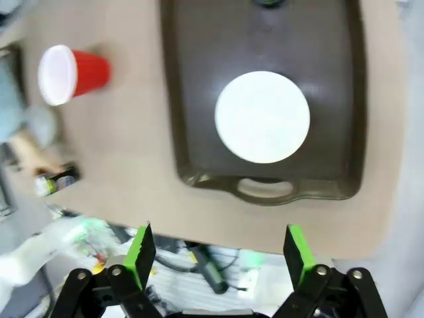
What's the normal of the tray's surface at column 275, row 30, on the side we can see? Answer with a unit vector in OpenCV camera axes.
[-0.32, 0.32, -0.89]
